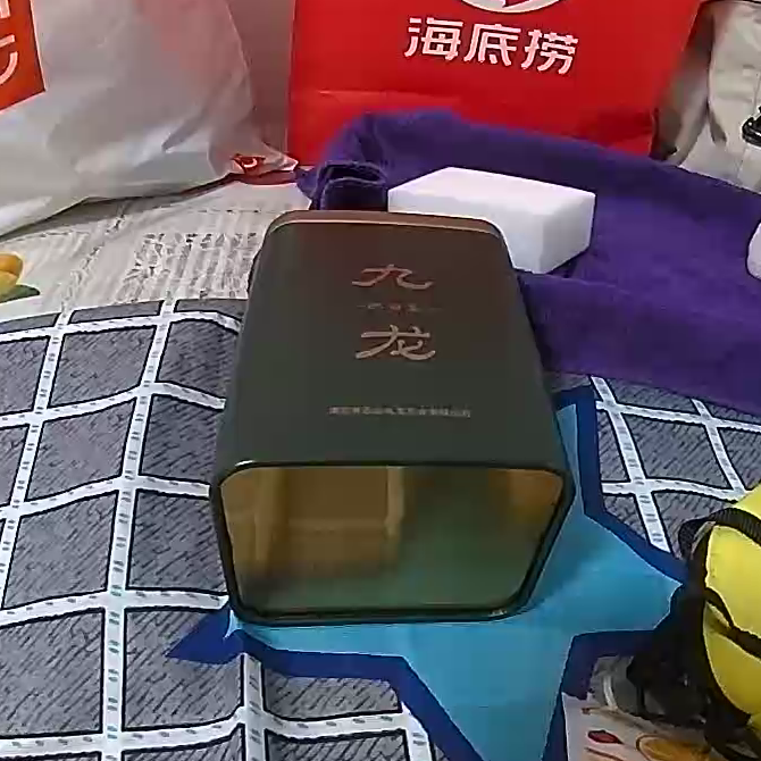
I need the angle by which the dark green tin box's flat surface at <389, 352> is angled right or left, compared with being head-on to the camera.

8° right

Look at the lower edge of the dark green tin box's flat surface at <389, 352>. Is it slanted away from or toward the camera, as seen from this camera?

Toward the camera

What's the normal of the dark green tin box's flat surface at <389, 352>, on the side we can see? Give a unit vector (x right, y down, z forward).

(0.07, -0.77, -0.63)

